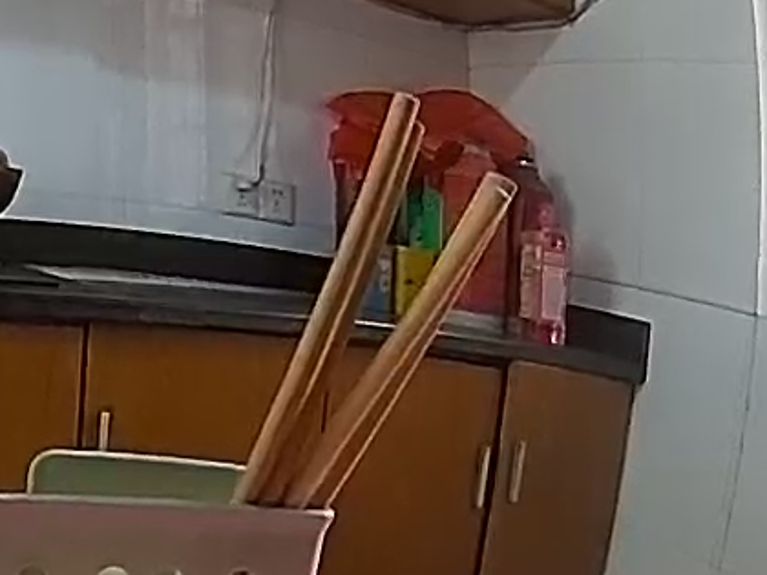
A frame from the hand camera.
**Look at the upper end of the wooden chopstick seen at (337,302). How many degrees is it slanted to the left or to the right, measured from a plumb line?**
right by 17 deg

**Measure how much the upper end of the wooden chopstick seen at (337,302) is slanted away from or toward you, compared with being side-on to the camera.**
away by 4 deg

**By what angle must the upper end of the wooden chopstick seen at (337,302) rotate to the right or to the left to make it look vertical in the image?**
turn it left by 21 deg

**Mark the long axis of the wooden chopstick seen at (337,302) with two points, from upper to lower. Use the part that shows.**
(411,94) and (250,508)

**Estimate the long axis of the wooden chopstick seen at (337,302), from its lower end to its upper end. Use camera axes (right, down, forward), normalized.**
[0.41, -0.91, 0.10]

